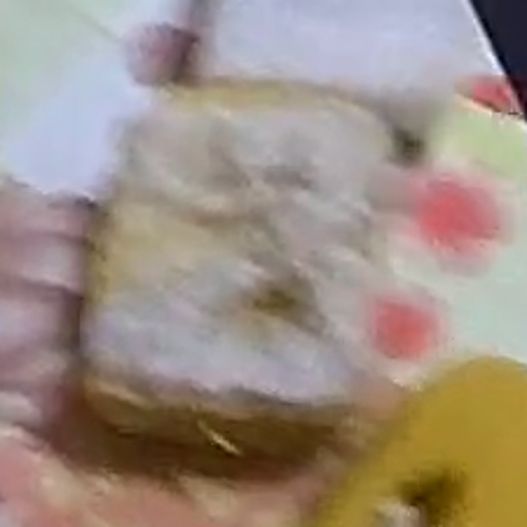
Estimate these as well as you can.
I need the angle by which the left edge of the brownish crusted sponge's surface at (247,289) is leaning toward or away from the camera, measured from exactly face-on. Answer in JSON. {"direction": "toward", "degrees": 5}
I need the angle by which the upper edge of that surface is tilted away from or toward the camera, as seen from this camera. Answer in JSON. {"direction": "away", "degrees": 15}
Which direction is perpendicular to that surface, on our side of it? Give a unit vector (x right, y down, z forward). x=0.09, y=-0.28, z=-0.96
